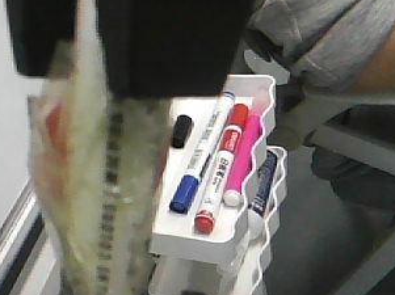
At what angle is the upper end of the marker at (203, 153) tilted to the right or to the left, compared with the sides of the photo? 24 deg to the right
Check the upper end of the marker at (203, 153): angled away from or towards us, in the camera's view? Away from us
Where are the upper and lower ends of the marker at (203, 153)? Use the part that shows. (230, 92) and (176, 212)
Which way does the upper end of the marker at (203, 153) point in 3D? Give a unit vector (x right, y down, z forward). (0.30, -0.67, 0.68)
